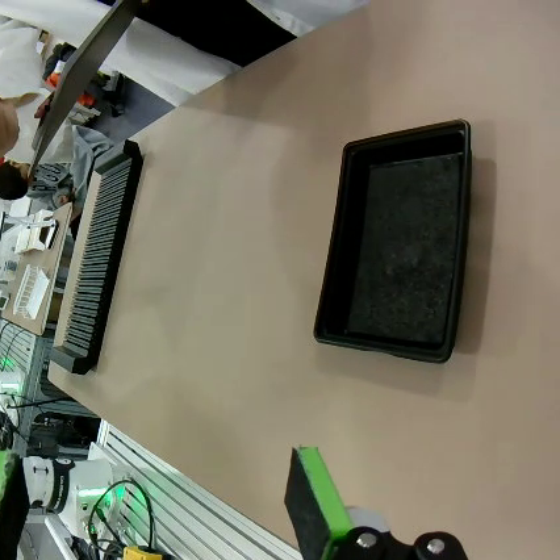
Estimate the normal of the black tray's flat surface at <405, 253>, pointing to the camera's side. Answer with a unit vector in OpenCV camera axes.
(-0.73, -0.26, -0.63)

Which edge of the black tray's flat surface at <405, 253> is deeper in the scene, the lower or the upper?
Upper

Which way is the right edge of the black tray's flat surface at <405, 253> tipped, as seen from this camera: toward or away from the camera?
Toward

